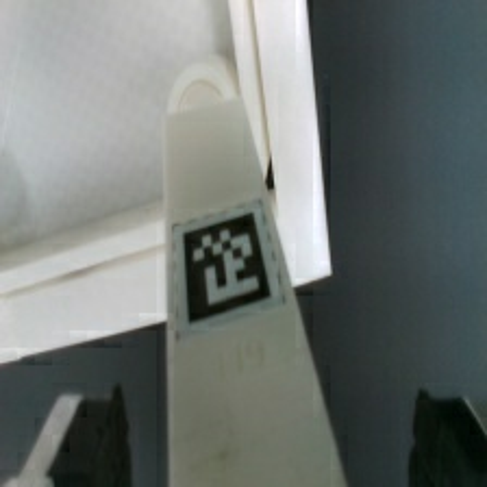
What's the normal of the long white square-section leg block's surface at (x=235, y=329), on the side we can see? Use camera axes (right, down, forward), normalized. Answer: x=-0.10, y=-0.77, z=-0.63
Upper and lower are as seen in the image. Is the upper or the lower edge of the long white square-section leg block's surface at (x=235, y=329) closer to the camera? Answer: lower
